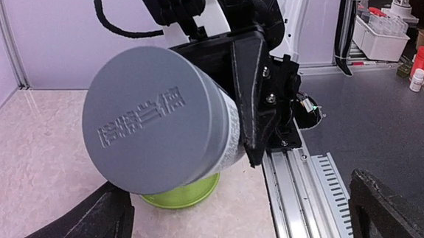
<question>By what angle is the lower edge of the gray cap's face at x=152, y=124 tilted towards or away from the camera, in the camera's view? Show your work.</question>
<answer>Normal (right, down, forward): (-0.27, -0.11, -0.96)
Result: towards the camera by 6 degrees</answer>
